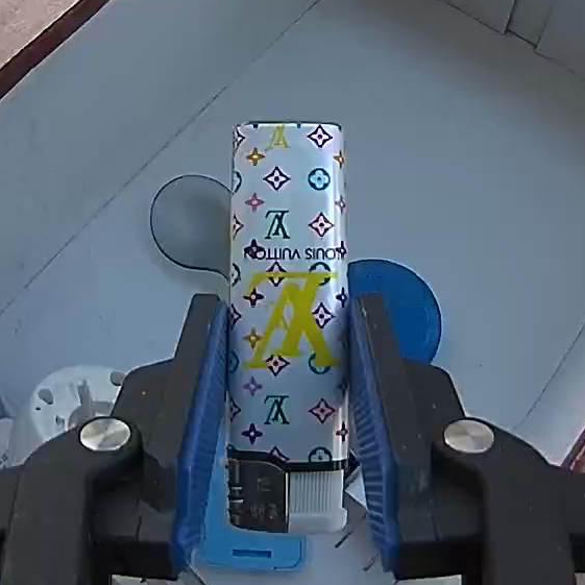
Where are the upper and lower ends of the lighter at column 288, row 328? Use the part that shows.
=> column 292, row 122 and column 283, row 533
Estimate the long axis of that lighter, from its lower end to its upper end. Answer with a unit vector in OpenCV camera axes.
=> x=0.02, y=-0.99, z=0.10
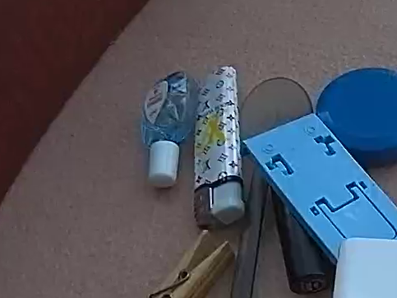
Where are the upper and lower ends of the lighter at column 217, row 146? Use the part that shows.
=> column 219, row 66 and column 218, row 227
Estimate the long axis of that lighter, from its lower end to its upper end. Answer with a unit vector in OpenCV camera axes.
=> x=0.02, y=-0.79, z=0.61
